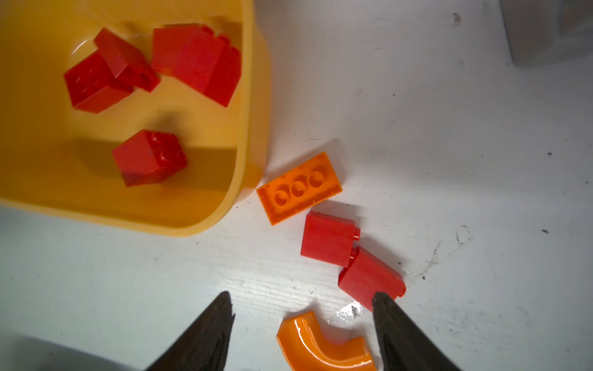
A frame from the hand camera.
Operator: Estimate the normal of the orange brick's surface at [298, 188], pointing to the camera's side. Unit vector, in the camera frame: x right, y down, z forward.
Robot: x=-0.23, y=0.06, z=-0.97
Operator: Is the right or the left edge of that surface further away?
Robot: left
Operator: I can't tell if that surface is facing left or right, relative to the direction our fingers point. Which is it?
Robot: left
